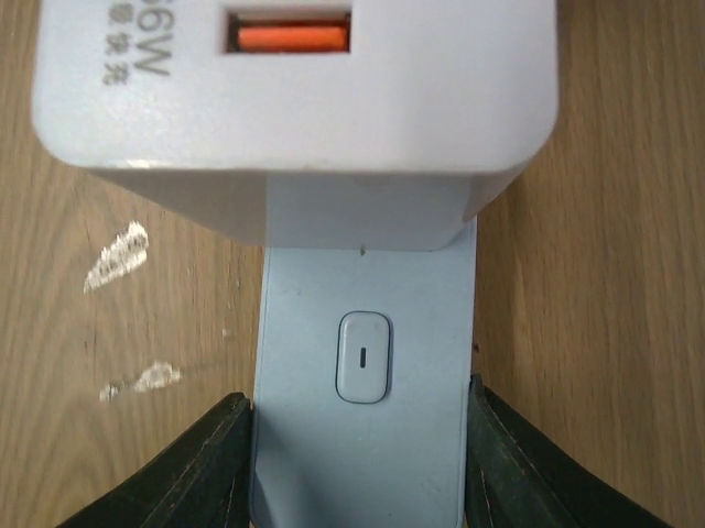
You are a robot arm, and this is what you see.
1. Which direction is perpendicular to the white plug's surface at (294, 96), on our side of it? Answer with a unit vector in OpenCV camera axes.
[-0.06, -0.06, -1.00]
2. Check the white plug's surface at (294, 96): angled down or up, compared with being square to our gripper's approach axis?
up
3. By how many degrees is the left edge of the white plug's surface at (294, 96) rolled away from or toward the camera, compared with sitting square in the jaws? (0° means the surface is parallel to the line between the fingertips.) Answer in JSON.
{"direction": "away", "degrees": 3}
